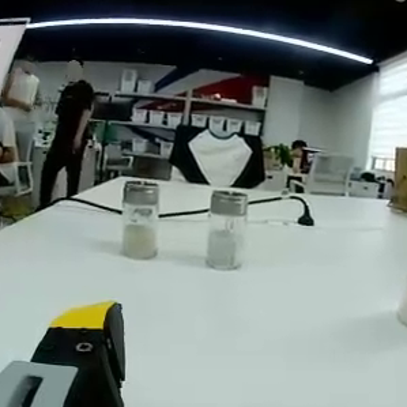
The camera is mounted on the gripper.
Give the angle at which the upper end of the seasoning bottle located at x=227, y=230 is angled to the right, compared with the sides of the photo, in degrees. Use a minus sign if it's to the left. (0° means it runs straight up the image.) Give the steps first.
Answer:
Ends: upper x=232, y=191; lower x=223, y=269
Result: 6
